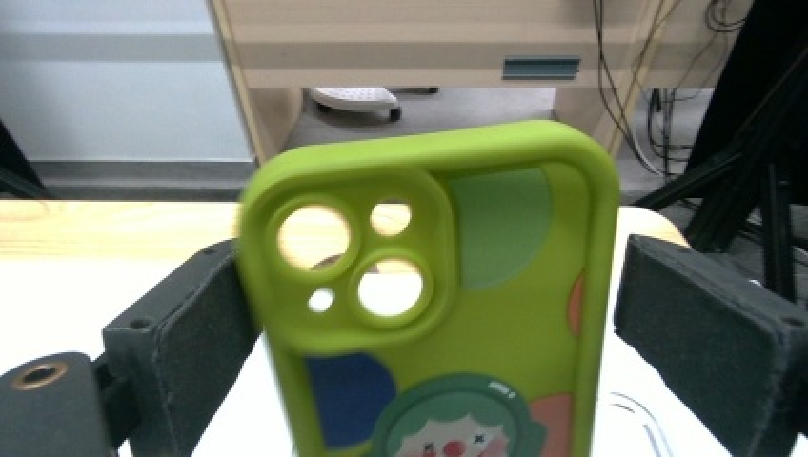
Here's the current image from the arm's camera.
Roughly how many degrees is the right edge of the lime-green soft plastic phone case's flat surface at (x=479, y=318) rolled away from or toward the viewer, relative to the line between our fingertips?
2 degrees away

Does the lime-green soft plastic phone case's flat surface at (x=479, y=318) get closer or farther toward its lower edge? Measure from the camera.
farther

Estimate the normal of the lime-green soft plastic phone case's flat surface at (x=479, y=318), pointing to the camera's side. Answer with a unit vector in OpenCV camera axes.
[0.05, 0.31, -0.95]

